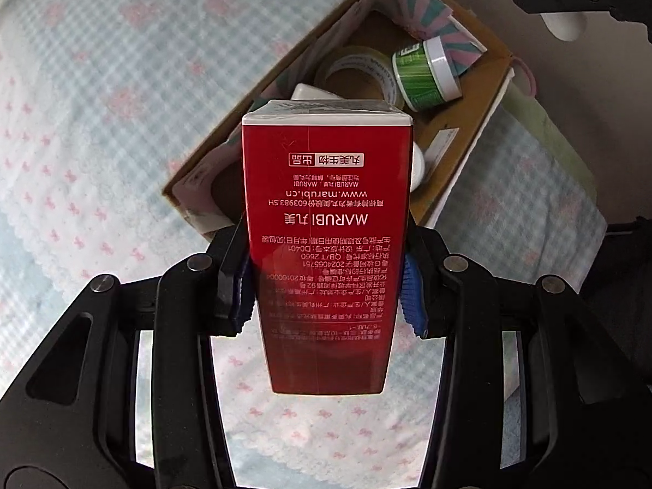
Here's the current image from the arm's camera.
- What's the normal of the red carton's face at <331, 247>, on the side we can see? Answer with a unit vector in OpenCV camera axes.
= [0.00, 0.47, -0.88]
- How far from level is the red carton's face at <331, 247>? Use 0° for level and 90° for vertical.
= 23°
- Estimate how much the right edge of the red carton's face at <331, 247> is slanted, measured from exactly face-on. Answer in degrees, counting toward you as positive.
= -1
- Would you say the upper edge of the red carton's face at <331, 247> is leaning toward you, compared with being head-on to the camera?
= yes
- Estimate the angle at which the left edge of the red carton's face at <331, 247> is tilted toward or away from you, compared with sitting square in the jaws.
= 0°
